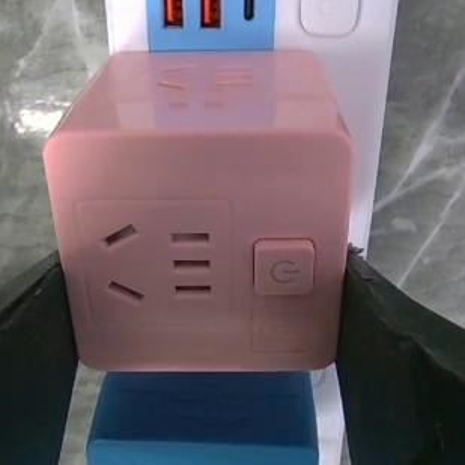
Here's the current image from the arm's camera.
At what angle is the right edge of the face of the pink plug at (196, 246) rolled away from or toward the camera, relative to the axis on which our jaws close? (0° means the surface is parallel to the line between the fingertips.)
toward the camera by 1 deg

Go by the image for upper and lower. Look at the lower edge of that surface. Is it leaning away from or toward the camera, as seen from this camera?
away from the camera

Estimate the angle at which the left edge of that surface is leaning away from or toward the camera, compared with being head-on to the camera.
away from the camera by 5 deg

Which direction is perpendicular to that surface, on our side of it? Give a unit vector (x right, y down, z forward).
(-0.02, 0.51, -0.86)

